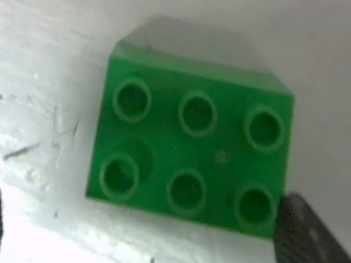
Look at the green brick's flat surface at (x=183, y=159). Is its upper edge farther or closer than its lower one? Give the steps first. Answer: Normal (right, down, forward): (0.04, 0.31, -0.95)
Result: Closer
